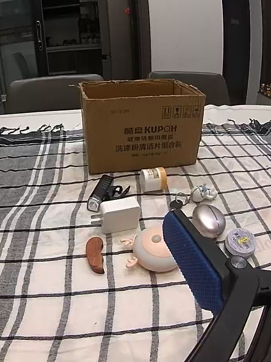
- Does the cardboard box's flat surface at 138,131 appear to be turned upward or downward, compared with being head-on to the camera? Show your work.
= Normal (right, down, forward): [0.23, 0.59, -0.78]
Result: Down.
